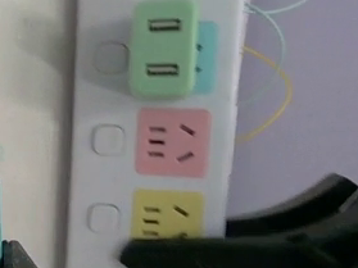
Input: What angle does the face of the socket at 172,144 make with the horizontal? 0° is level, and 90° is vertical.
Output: 76 degrees.
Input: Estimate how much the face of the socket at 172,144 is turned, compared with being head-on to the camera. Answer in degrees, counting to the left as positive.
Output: 2
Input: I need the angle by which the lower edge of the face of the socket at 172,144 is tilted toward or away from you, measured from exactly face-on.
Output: Away from me by 7 degrees.
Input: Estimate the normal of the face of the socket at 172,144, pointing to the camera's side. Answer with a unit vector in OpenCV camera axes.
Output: (-0.02, 0.10, -0.99)
